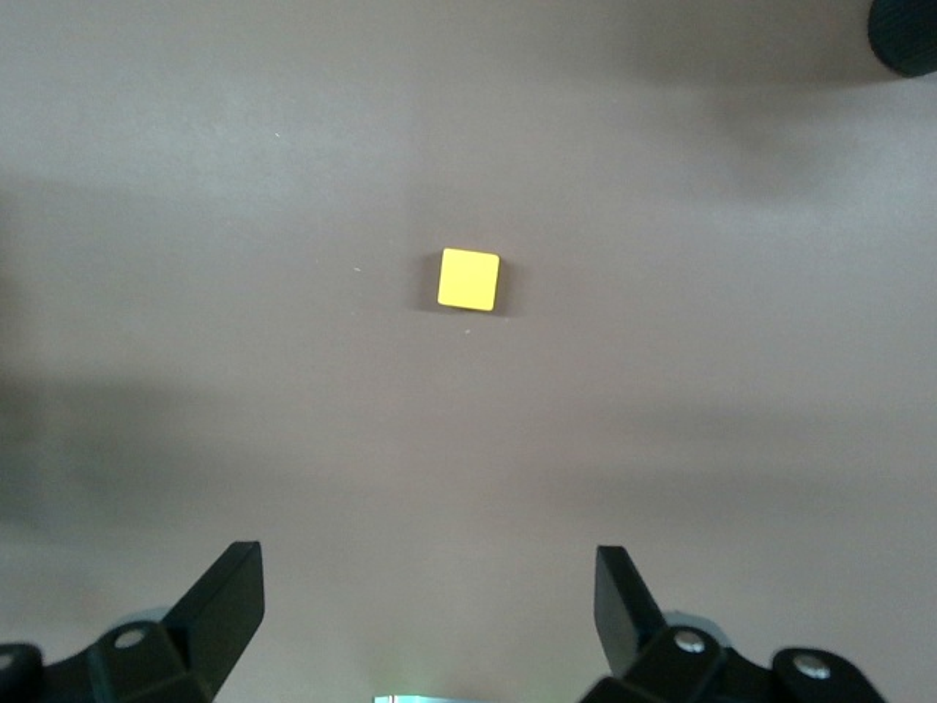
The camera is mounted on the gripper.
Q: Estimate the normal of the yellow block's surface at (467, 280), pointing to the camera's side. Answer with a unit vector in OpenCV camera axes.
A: [-0.02, 0.12, -0.99]
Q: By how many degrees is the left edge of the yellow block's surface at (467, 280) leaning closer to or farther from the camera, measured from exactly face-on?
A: farther by 1°
